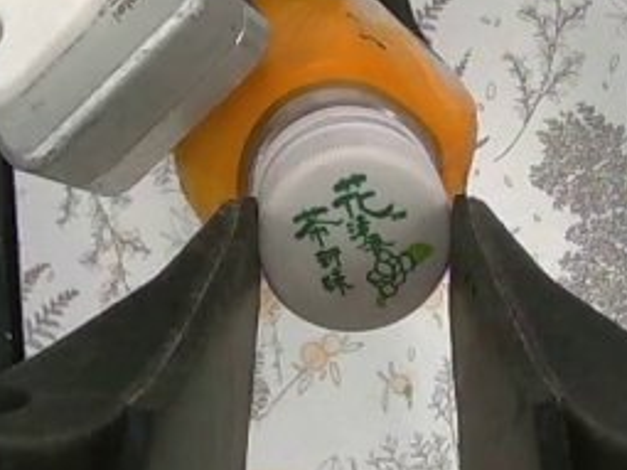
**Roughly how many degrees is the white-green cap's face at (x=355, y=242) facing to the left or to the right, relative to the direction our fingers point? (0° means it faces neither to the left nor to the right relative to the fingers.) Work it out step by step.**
Normal (right, down, forward): [0.08, 0.48, -0.88]
Fingers: [0.04, -0.85, 0.53]
Result: 9 degrees right.

